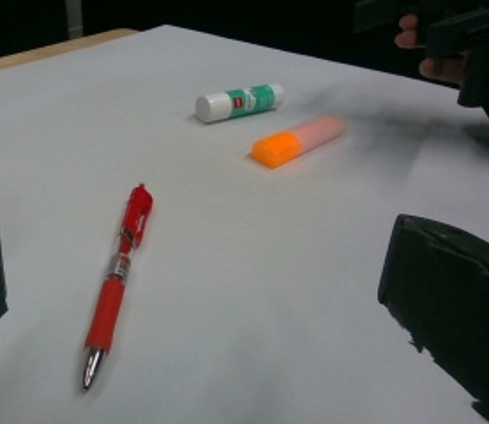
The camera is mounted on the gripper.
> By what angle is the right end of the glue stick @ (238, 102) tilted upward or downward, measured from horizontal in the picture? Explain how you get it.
Ends: right (283, 94); left (196, 110)
Result: 10 degrees up
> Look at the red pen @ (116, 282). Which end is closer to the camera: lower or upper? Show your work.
Ends: lower (83, 389); upper (145, 185)
Axis, upper to lower (right, down, forward): (0.04, 0.59, -0.81)
Result: lower
